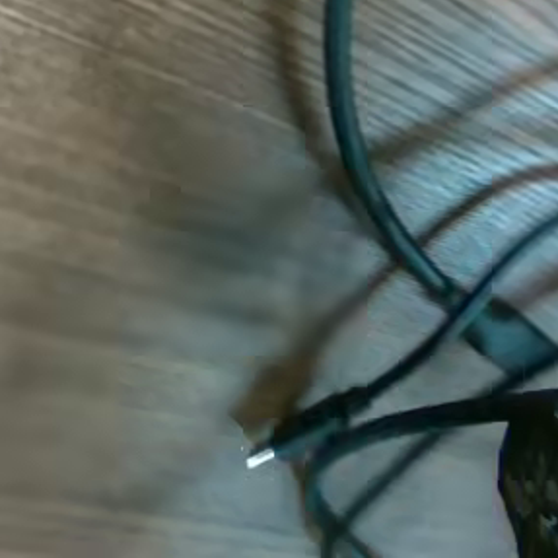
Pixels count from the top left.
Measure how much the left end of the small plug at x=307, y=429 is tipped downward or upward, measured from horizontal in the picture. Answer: downward by 30°
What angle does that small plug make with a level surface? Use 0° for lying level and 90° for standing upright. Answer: 0°
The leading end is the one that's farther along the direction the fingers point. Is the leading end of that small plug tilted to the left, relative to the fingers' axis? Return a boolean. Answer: false
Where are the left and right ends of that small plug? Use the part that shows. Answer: x=247, y=464 and x=367, y=394
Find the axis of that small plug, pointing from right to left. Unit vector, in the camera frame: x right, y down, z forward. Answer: (-0.87, 0.50, -0.03)
